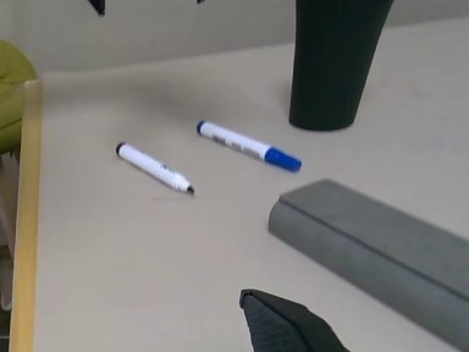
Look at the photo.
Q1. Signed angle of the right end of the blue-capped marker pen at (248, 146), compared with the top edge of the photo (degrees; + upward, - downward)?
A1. -22

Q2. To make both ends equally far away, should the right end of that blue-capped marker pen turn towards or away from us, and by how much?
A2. Turn it 41° away from us.

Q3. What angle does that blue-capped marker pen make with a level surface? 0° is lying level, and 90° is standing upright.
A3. 0°.

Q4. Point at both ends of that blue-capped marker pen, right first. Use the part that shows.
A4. (300, 167) and (197, 125)

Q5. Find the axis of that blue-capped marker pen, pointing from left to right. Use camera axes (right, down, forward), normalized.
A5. (0.67, 0.35, -0.65)

